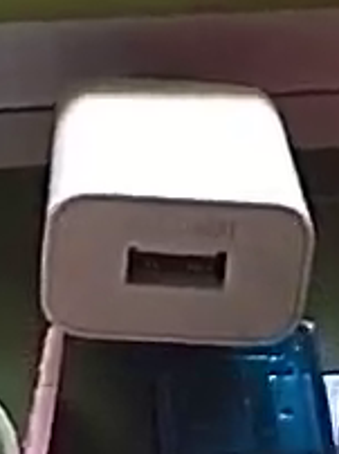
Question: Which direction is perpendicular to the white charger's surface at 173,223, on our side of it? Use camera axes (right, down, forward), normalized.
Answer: x=0.05, y=0.40, z=-0.91

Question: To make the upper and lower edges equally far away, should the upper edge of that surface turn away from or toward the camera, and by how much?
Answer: Turn it 24° away from the camera.

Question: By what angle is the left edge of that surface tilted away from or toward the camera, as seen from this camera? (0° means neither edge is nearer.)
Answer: 3° toward the camera.

